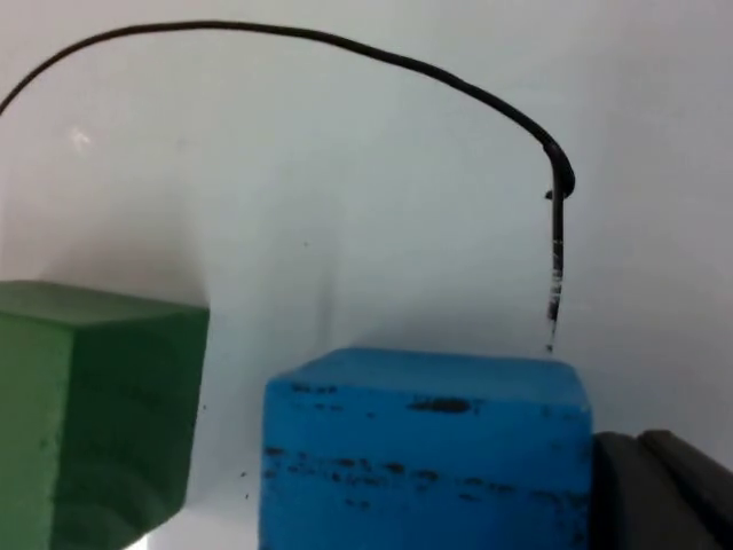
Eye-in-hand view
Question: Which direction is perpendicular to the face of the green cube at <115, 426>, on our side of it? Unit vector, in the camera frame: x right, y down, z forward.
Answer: (0.95, 0.13, -0.27)

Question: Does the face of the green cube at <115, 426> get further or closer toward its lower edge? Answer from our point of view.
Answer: Further

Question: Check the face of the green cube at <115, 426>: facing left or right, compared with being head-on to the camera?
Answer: Right

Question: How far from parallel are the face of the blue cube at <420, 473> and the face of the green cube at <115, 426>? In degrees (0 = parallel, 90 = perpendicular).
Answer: 90 degrees

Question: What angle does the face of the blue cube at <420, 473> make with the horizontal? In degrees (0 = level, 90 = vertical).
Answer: 2 degrees

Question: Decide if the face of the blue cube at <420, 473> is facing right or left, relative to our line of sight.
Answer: Left

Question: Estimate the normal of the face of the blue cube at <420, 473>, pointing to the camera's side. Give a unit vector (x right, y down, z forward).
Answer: (-0.25, -0.06, -0.97)

